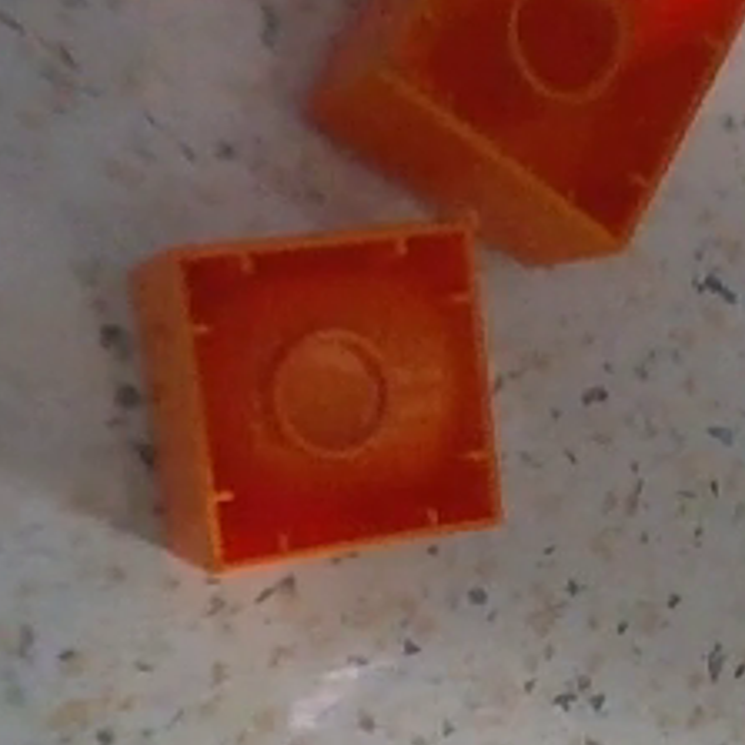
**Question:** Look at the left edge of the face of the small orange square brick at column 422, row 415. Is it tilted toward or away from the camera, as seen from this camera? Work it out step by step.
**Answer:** Normal (right, down, forward): (0.31, -0.02, -0.95)
Result: Toward the camera

